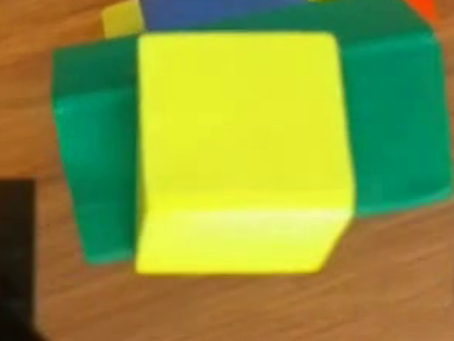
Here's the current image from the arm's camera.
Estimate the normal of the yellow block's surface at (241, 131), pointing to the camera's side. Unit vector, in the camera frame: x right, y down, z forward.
x=0.08, y=-0.42, z=-0.90
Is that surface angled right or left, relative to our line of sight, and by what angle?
right by 6 deg
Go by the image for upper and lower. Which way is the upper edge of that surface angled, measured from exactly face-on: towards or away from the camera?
away
